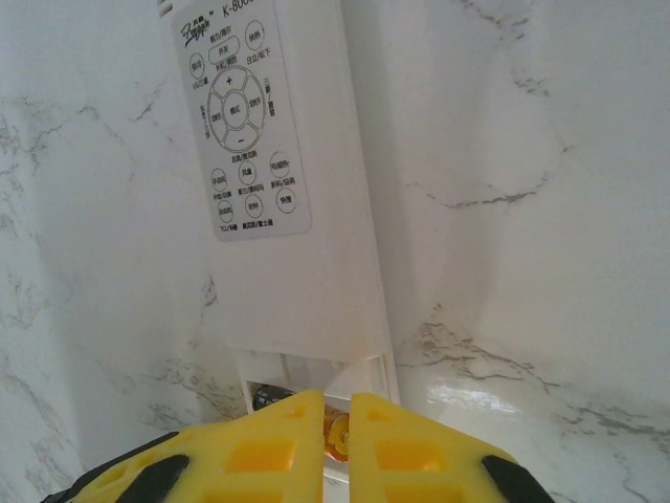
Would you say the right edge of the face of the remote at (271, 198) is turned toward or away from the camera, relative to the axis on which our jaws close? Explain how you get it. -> Normal (right, down, forward): [-0.53, 0.20, -0.82]
Line between the fingertips: [1.00, 0.00, -0.01]
Result: toward
